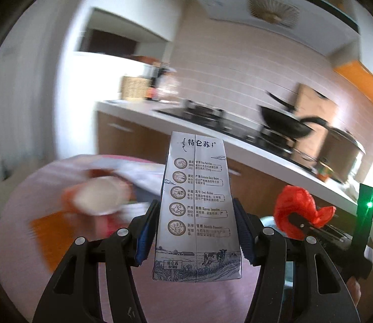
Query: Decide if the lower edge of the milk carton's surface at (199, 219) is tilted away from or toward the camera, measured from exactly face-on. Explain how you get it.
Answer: Normal (right, down, forward): (0.10, -0.62, -0.77)
Result: Toward.
